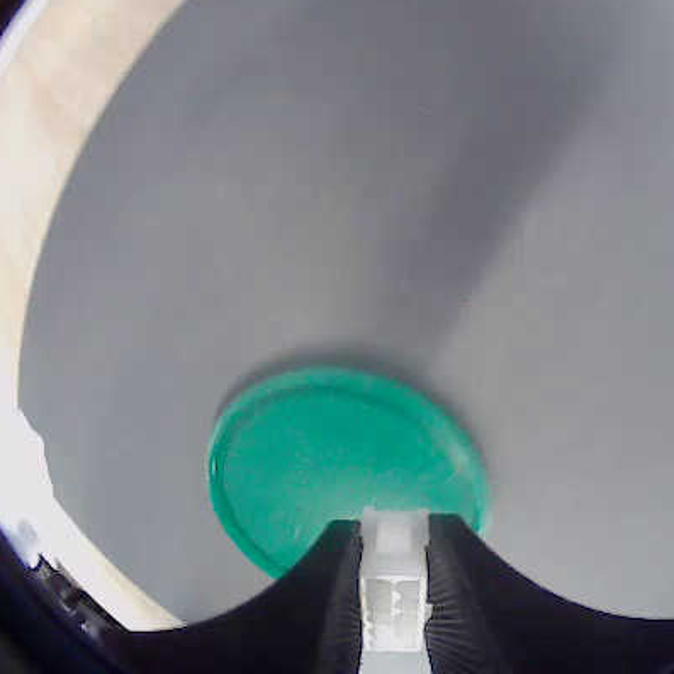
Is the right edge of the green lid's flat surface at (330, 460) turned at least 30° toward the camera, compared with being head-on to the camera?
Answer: No
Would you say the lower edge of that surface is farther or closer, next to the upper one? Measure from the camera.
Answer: Farther
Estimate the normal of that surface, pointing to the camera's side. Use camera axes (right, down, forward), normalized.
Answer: x=-0.22, y=0.09, z=-0.97
